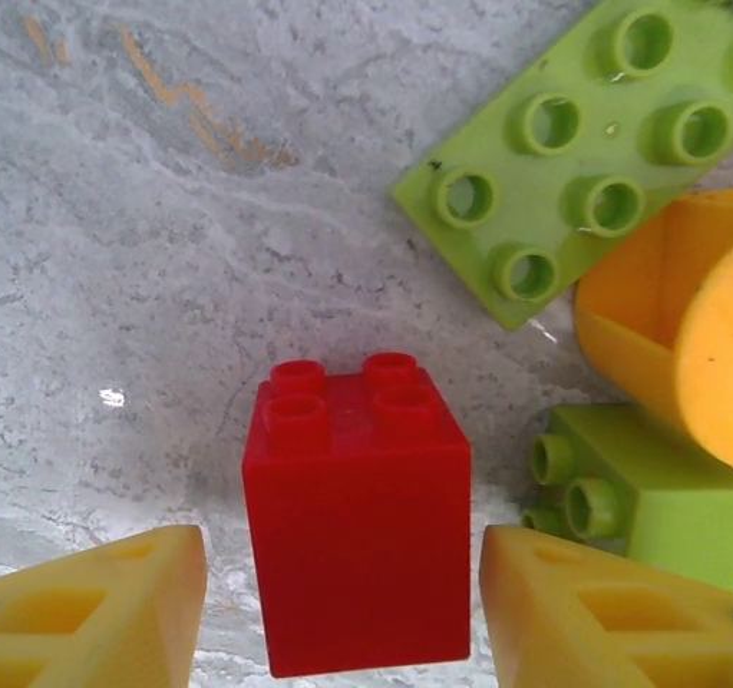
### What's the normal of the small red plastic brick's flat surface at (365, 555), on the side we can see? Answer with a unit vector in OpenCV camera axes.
[0.09, 0.29, -0.95]

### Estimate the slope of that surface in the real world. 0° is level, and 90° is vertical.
0°.

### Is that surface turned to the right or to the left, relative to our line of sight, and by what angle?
Right by 6°.

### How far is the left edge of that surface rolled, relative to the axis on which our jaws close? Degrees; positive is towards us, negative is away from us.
3

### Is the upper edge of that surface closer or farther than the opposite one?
Closer.

